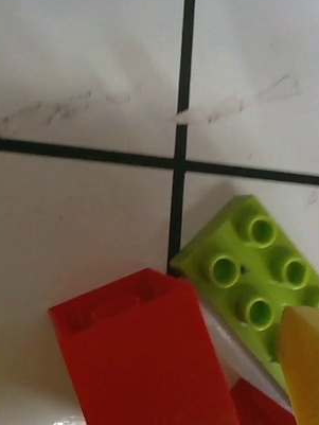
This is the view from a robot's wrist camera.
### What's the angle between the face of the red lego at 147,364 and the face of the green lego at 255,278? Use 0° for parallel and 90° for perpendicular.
4°

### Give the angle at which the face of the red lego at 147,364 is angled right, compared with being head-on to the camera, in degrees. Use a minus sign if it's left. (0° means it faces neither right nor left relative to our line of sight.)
14

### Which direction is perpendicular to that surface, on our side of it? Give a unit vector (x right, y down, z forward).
(0.26, -0.06, -0.96)

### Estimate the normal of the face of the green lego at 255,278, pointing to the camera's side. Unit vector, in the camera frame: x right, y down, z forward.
(0.31, -0.02, -0.95)

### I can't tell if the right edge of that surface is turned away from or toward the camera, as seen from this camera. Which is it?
away

